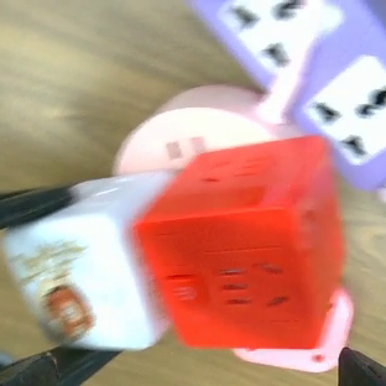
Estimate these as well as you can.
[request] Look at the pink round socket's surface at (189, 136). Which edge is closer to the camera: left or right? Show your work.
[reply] Normal (right, down, forward): x=-0.34, y=0.28, z=-0.90
Result: the right edge
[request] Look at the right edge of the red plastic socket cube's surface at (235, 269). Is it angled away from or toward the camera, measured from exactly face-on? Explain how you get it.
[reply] Normal (right, down, forward): x=-0.28, y=0.41, z=-0.87
Result: toward the camera
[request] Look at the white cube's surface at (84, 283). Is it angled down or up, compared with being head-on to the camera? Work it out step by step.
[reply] Normal (right, down, forward): x=-0.37, y=0.26, z=-0.89
Result: down
